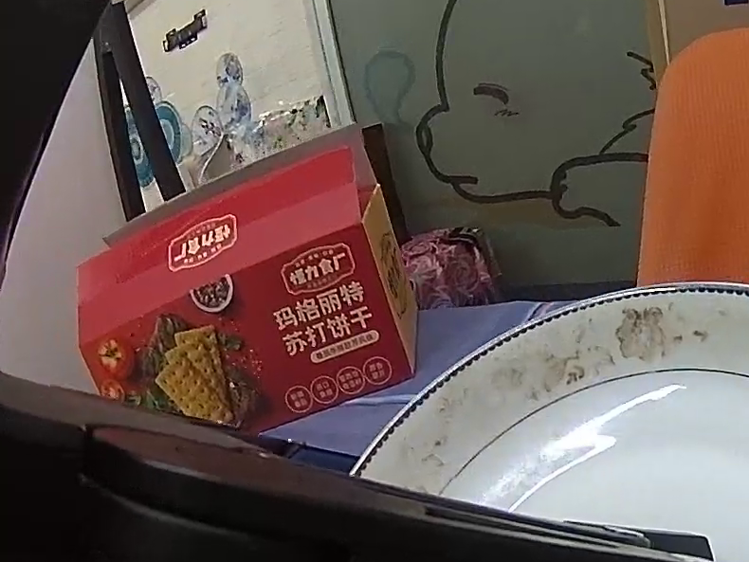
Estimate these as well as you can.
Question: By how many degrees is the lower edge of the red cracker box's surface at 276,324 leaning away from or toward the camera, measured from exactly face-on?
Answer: Away by 21°

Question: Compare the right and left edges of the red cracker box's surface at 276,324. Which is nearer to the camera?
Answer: Right

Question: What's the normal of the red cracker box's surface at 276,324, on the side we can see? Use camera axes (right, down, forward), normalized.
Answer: [-0.09, 0.29, -0.95]

